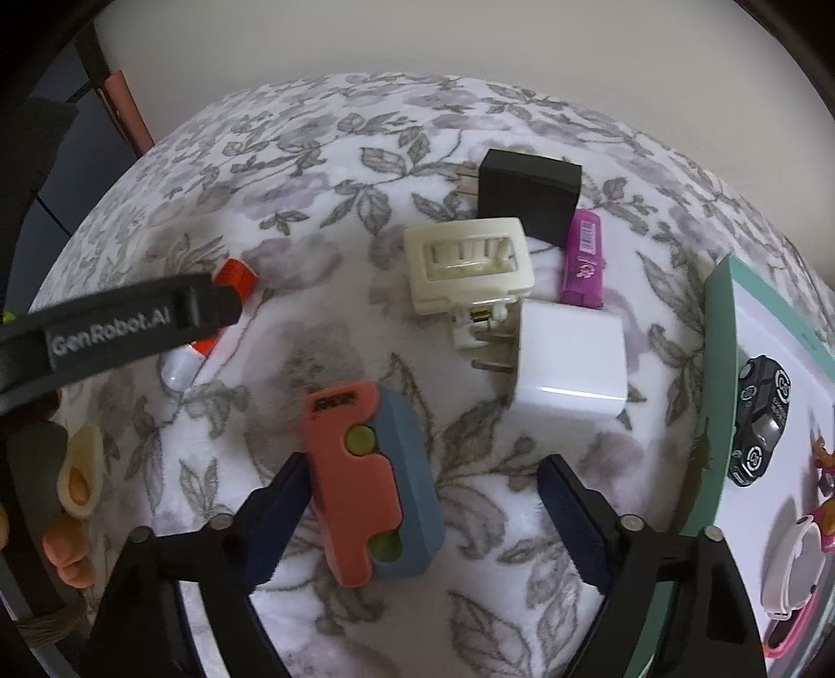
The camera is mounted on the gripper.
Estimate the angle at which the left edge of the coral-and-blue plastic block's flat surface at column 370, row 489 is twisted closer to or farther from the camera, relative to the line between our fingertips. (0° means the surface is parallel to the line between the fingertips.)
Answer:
6° farther.
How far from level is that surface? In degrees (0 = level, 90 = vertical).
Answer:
10°.
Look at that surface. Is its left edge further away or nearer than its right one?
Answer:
Further away.
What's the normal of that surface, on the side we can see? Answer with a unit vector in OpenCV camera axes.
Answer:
(-0.12, -0.29, -0.95)
